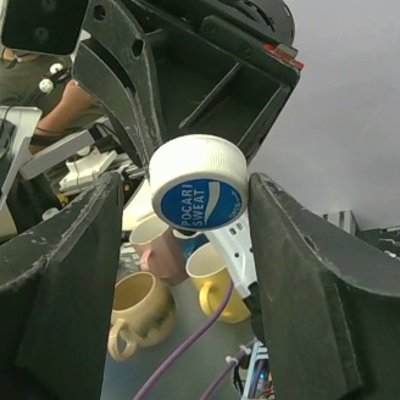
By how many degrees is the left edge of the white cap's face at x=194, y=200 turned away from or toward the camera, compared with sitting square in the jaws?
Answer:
1 degree away from the camera.
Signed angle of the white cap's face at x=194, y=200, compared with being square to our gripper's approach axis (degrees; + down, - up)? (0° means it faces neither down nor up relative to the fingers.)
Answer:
-10
